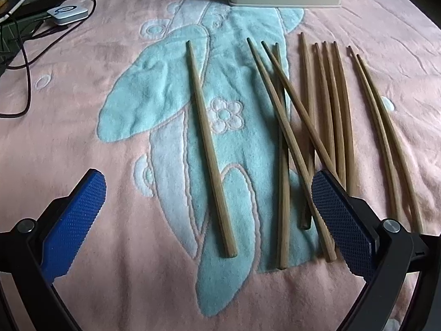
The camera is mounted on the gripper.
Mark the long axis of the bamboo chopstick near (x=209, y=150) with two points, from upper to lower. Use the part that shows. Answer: (x=187, y=41) and (x=232, y=257)
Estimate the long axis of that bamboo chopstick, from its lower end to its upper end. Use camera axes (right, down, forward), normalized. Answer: (-0.19, -0.85, 0.48)
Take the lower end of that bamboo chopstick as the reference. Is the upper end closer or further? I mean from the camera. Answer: Further
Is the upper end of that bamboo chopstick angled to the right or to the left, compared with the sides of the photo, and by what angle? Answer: Left by 12 degrees
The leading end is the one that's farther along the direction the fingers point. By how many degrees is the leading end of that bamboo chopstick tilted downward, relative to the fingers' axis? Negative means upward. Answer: -30
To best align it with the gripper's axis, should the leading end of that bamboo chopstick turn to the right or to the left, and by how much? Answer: Turn it right by 11 degrees
